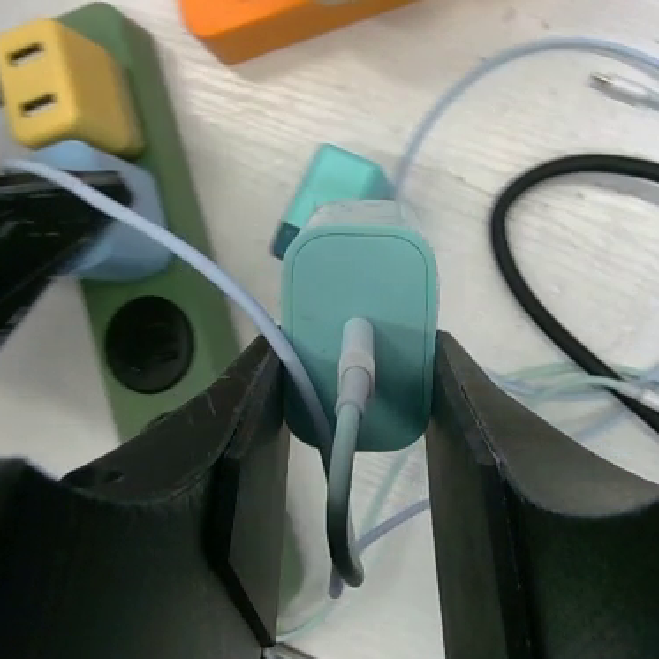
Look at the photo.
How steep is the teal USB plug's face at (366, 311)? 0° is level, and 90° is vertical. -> 19 degrees.
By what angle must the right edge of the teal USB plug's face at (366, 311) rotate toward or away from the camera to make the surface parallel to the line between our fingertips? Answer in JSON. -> {"turn": "none", "degrees": 0}
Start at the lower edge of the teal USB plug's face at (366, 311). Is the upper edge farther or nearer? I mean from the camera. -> Nearer.
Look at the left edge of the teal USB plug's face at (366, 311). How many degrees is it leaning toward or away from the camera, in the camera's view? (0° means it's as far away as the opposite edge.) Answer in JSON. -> {"direction": "none", "degrees": 0}
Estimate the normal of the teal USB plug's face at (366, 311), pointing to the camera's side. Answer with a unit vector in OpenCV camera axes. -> [-0.05, 0.32, -0.95]
